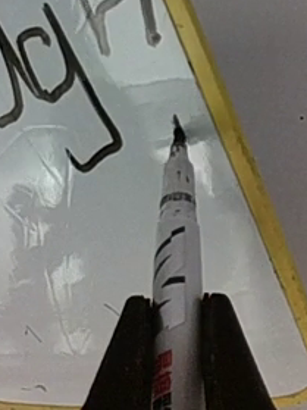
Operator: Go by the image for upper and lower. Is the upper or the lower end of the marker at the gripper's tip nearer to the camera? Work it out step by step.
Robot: Ends: upper 178,116; lower 175,409
Axis, lower to upper (right, down, forward): [0.05, -0.64, 0.77]
Result: The lower end
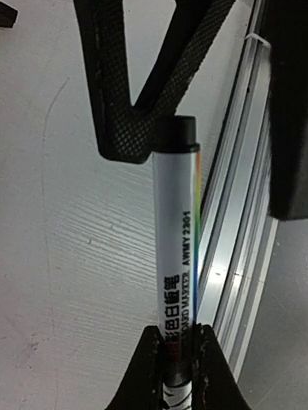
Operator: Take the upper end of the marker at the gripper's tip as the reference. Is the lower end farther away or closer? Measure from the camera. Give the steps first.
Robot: Ends: lower 177,409; upper 178,116
Axis, upper to lower (right, down, forward): [0.01, 0.95, 0.31]
Result: Farther away
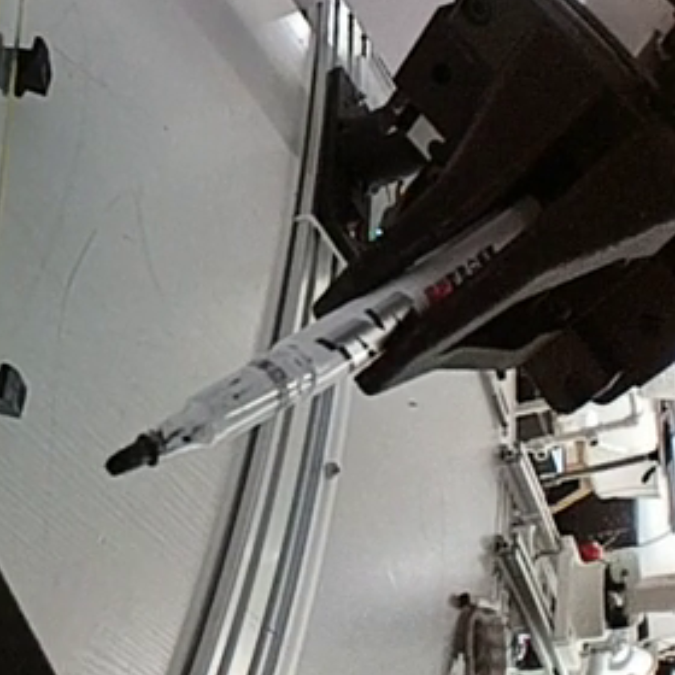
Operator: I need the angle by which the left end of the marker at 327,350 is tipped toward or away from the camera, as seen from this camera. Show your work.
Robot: Ends: left 110,475; right 533,204
Axis, right to left (right, down, forward): [-0.62, 0.38, -0.68]
Result: Toward the camera by 47 deg
